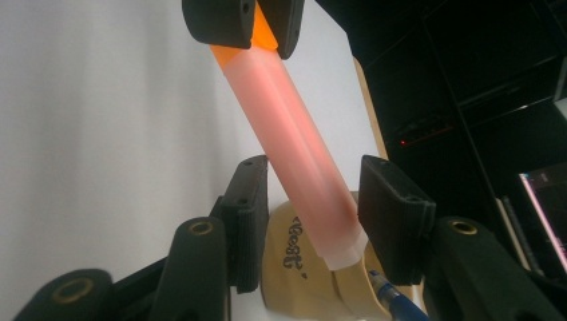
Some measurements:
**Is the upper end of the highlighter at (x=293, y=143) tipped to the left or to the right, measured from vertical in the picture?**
to the left

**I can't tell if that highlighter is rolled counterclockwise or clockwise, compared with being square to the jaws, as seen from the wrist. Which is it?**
counterclockwise

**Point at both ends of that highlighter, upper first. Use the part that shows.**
(x=228, y=20) and (x=355, y=263)

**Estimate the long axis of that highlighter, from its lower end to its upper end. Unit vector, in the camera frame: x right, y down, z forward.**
[-0.46, -0.89, -0.02]

